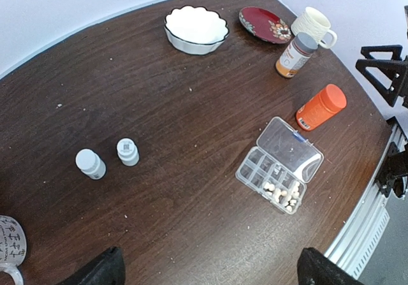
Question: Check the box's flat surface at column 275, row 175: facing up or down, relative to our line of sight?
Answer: Up.

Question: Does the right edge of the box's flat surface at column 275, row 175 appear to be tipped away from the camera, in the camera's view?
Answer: Yes.

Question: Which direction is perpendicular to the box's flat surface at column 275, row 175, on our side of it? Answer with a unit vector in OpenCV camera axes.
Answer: x=0.15, y=-0.28, z=-0.95

